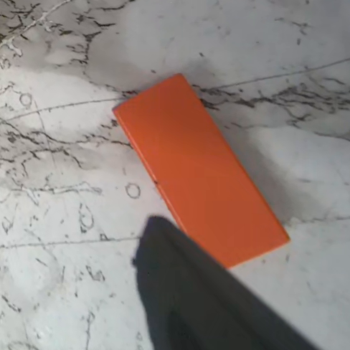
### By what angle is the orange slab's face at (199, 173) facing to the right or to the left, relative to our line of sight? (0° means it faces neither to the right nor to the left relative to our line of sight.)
To the right by 5 degrees

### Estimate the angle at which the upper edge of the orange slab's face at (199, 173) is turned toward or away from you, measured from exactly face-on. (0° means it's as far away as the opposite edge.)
Toward me by 4 degrees

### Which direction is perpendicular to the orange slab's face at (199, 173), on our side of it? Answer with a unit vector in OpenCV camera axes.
[0.04, 0.08, -1.00]

